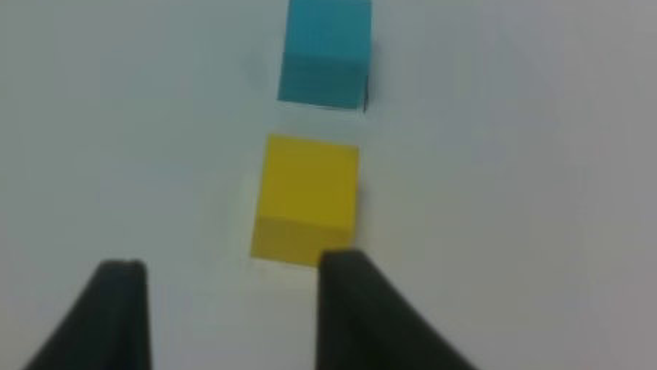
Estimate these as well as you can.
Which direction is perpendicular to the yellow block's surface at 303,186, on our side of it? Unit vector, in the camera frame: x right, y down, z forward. [0.13, -0.50, -0.86]
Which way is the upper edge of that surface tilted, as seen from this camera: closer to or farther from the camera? Farther.
